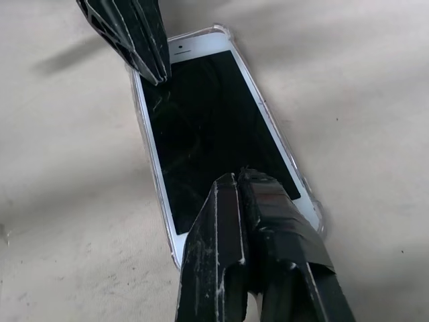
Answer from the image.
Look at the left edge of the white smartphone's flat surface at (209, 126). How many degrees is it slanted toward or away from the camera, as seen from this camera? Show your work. Normal (right, down, forward): (-0.02, -0.38, -0.92)
Result: 2 deg away from the camera
